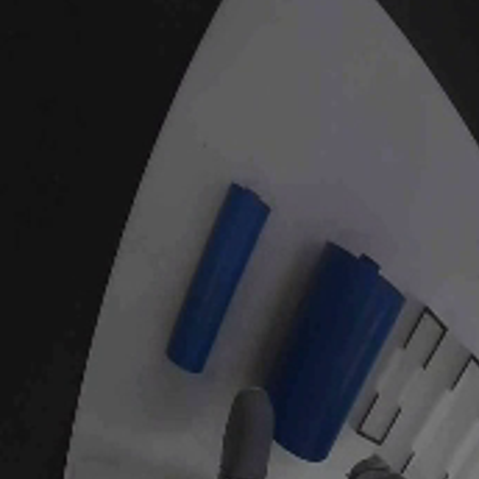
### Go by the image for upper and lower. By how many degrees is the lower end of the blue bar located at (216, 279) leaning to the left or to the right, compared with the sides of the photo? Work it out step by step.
Ends: lower (181, 367); upper (254, 193)
Result: 23° to the left

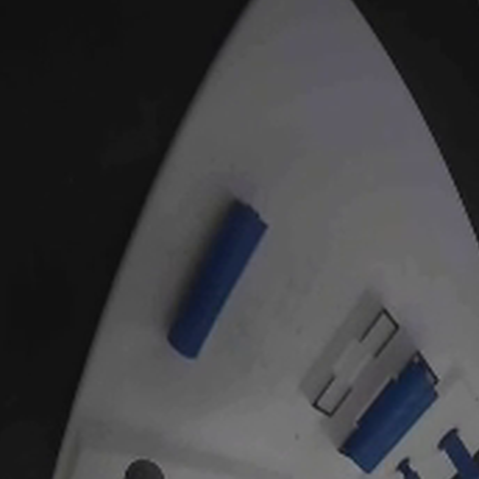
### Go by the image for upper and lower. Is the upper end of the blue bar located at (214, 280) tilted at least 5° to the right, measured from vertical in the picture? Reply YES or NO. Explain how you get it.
Ends: upper (253, 210); lower (178, 350)
Result: YES

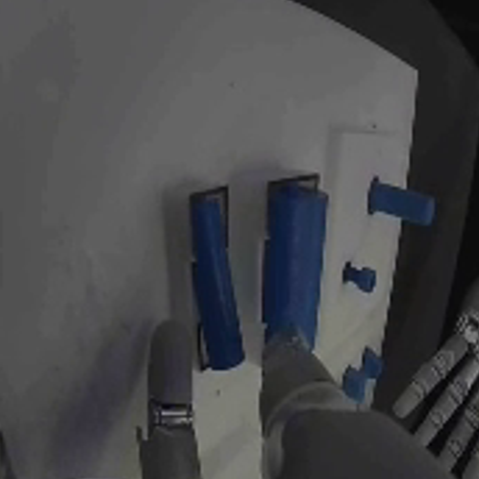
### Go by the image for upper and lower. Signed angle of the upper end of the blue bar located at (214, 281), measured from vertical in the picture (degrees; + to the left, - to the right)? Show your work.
Ends: upper (203, 192); lower (224, 369)
Result: 7

